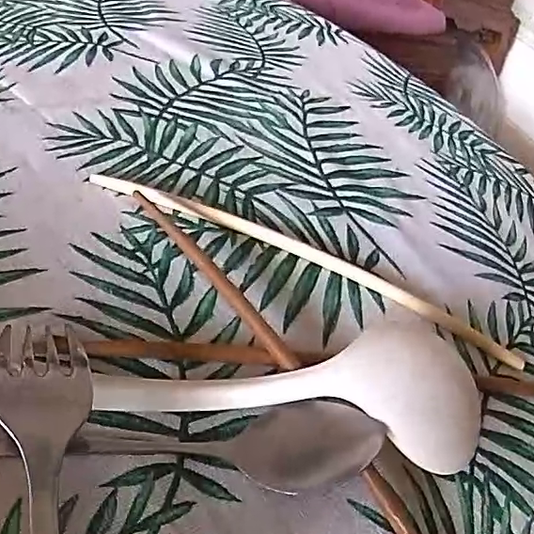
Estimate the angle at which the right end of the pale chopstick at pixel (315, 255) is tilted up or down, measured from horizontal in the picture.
down by 24°
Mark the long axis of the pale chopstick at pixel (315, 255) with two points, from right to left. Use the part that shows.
(525, 367) and (88, 177)
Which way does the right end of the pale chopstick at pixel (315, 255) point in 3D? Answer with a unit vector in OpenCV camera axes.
[0.93, 0.36, 0.03]
